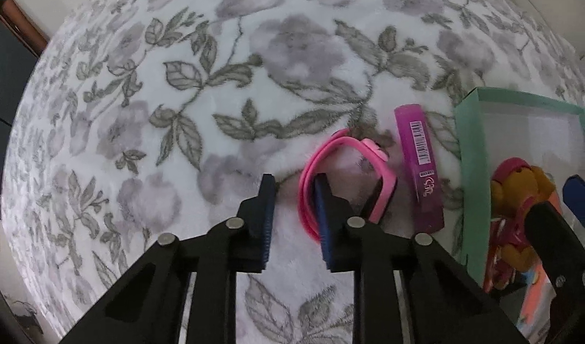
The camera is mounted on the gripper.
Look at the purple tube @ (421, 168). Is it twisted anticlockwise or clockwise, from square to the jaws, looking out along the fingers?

Anticlockwise.

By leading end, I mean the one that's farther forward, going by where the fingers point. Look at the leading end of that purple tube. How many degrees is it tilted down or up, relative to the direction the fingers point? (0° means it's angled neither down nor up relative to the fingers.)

53 deg up.

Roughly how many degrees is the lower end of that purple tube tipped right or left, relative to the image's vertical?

12 deg right.

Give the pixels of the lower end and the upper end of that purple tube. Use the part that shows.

(431, 233) and (404, 105)

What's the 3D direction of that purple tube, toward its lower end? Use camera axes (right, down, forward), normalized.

[0.11, 0.98, -0.16]

